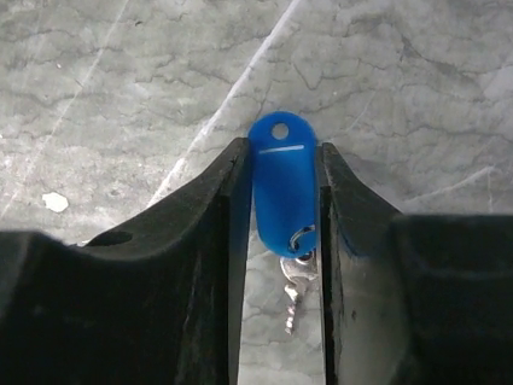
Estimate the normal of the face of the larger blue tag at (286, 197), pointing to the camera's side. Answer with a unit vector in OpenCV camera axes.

(-0.10, 0.39, -0.91)

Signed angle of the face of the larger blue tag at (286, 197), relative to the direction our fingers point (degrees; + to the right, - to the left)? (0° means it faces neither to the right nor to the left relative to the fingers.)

-1

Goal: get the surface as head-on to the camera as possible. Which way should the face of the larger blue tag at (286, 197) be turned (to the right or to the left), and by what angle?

turn it 3° right

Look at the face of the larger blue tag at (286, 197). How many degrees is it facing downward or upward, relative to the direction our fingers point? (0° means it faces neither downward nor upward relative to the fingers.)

39° up

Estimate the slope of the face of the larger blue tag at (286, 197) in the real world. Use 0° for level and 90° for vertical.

2°

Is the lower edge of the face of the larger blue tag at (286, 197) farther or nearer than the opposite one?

farther

